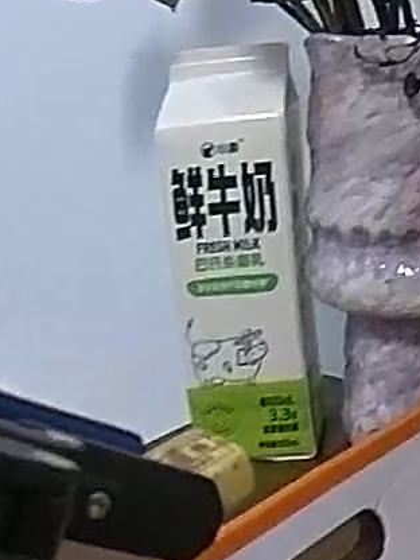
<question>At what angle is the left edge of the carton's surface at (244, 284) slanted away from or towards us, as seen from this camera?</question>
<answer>away from us by 11 deg</answer>
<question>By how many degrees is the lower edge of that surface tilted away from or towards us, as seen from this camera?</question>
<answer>away from us by 16 deg</answer>
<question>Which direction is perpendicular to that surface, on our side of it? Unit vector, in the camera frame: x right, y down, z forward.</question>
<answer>x=-0.22, y=0.26, z=-0.94</answer>
